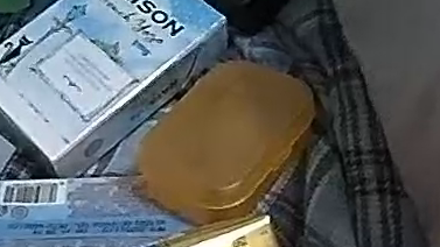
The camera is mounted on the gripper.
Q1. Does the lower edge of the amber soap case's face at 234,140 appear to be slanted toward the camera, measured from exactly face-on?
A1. Yes

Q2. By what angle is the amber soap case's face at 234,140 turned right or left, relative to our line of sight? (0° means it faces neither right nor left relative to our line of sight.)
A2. 9 degrees left

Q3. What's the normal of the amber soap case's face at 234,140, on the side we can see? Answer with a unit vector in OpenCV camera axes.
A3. x=-0.15, y=-0.60, z=-0.79

